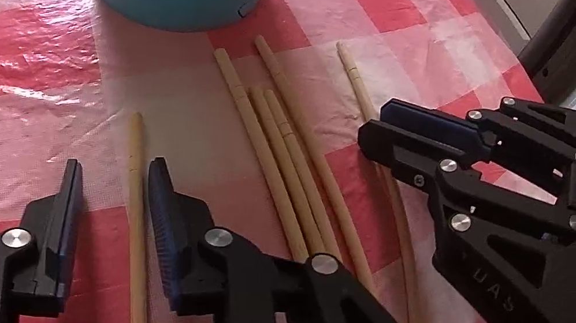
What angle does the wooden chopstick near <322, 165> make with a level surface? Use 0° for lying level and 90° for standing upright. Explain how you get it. Ends: lower <370, 298>; upper <255, 37>
Axis, upper to lower (right, down, forward): [0.41, 0.88, -0.24]
Up: [0.38, -0.38, -0.84]
Result: 1 degree
